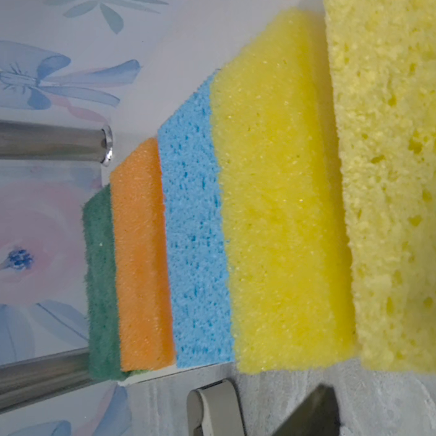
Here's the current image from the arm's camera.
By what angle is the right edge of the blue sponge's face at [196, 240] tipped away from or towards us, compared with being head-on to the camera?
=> Towards us by 70 degrees.
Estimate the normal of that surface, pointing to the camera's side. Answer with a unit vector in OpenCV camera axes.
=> [-0.92, 0.03, -0.38]
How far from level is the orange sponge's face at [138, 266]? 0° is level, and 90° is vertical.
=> 1 degree.
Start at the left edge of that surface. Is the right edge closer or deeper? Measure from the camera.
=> Closer.
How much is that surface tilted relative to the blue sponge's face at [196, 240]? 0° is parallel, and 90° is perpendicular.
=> 0 degrees.
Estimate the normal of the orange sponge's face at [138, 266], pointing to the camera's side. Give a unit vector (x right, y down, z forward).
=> [-0.92, 0.03, -0.38]
